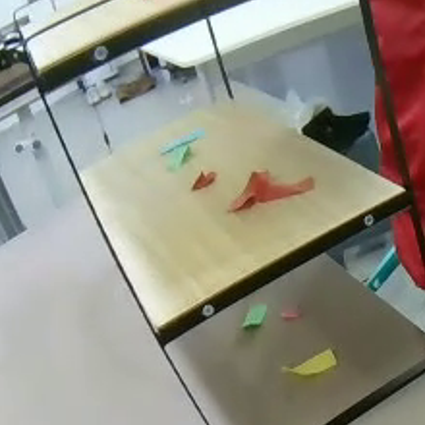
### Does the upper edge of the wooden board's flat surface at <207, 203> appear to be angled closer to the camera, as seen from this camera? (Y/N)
N

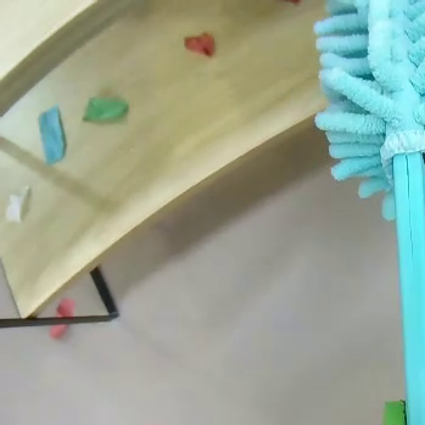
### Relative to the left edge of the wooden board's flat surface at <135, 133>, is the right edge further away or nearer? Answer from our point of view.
nearer

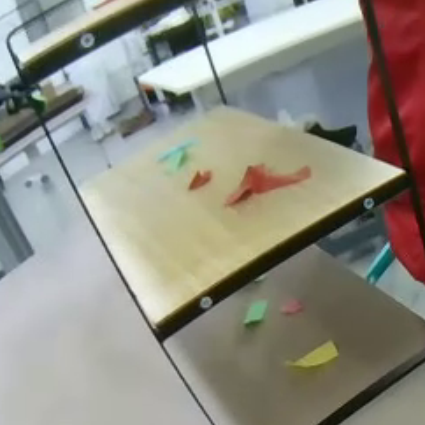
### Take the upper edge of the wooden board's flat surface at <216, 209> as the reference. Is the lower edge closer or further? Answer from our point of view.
closer

